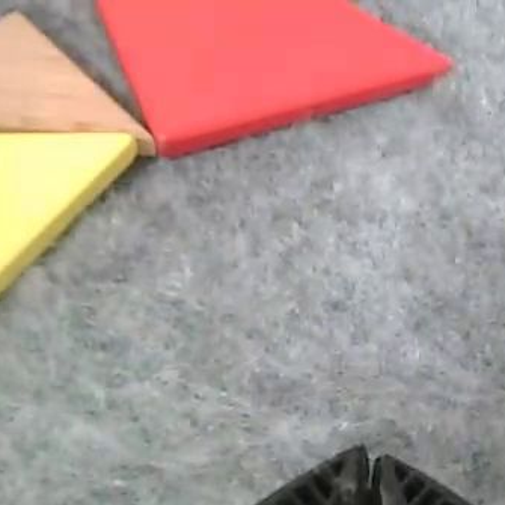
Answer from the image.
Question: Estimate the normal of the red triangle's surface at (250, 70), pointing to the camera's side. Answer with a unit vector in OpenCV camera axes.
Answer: [0.07, -0.30, -0.95]

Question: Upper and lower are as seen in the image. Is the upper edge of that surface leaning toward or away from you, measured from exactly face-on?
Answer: Away from me

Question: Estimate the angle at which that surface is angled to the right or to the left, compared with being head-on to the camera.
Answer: 6 deg to the right

